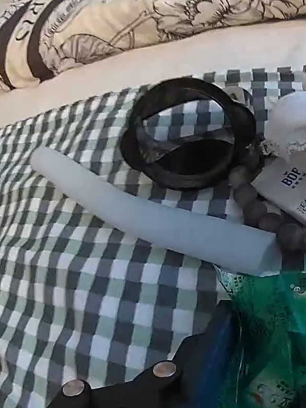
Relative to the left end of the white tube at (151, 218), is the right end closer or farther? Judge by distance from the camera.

Closer

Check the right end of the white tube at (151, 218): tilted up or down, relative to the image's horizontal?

Down

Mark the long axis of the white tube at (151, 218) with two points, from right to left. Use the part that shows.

(279, 270) and (29, 161)

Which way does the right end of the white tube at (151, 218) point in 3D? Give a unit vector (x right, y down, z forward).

(0.72, 0.28, -0.64)

